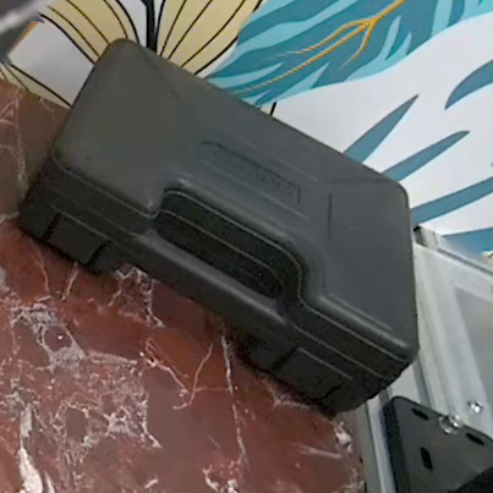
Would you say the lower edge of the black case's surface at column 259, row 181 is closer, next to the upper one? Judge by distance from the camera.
yes
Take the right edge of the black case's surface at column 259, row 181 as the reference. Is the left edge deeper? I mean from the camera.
no
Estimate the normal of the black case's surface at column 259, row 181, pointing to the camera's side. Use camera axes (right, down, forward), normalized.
[0.55, -0.66, -0.51]
